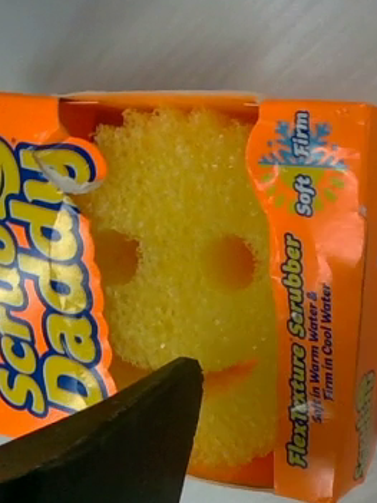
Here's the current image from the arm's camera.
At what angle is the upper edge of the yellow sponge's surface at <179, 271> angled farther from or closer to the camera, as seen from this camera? Closer to the camera by 8°
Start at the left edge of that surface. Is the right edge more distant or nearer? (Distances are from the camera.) Nearer
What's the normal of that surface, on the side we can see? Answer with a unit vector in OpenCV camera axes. x=-0.49, y=0.08, z=-0.87
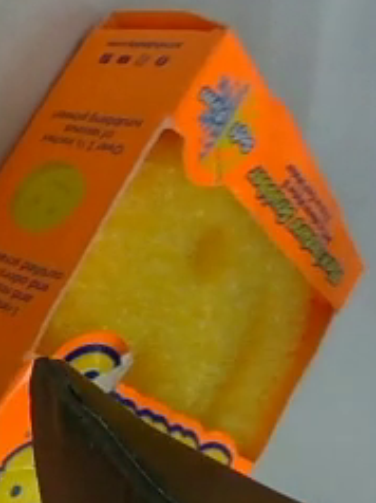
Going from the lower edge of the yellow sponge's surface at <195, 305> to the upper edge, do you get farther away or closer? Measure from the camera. Closer
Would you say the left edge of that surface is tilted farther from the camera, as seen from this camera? No
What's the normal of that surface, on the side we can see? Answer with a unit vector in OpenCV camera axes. x=0.78, y=0.21, z=-0.59
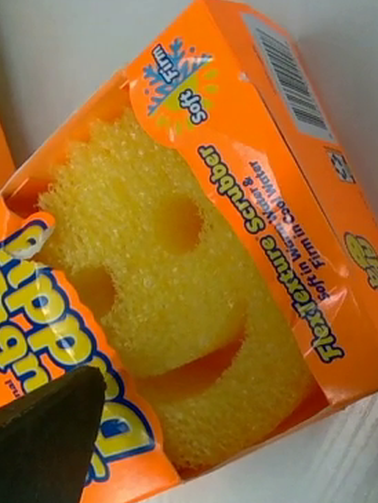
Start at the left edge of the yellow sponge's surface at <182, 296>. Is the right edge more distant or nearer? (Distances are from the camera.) Nearer
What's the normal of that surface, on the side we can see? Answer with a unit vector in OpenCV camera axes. x=-0.56, y=0.03, z=-0.83
